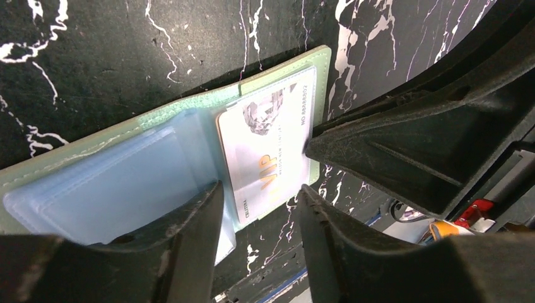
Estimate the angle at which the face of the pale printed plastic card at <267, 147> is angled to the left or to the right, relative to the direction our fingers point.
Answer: 34° right
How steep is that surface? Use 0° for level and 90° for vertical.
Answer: 2°
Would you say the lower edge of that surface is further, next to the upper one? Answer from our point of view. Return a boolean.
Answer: true
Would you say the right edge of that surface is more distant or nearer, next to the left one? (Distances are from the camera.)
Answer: more distant
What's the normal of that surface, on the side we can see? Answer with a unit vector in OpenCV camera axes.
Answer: (0.57, 0.50, -0.65)
